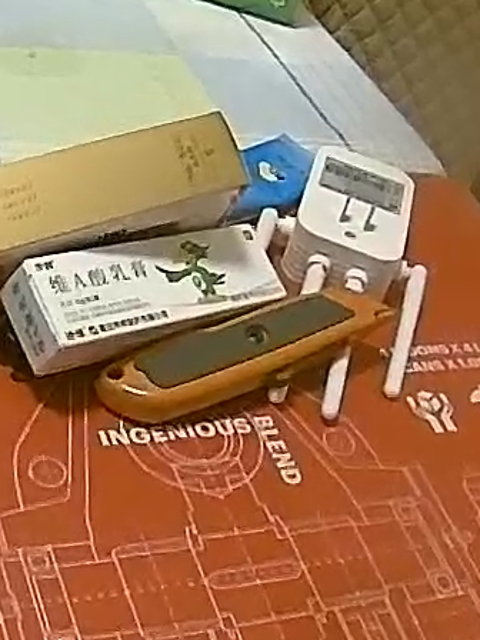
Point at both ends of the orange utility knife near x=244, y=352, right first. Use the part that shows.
x=386, y=298 and x=101, y=406
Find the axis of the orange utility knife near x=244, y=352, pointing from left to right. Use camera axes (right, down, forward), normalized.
(0.80, -0.29, 0.52)
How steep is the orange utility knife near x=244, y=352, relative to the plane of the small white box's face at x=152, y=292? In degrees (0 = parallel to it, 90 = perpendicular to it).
13°
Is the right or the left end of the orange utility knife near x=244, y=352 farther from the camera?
right
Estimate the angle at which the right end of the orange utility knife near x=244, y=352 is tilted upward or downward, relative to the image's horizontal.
21° up
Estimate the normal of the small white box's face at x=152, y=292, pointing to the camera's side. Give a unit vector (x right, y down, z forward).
(0.57, -0.44, -0.69)
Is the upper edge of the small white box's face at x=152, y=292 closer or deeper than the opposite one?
deeper
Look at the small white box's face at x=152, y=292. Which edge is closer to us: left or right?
left
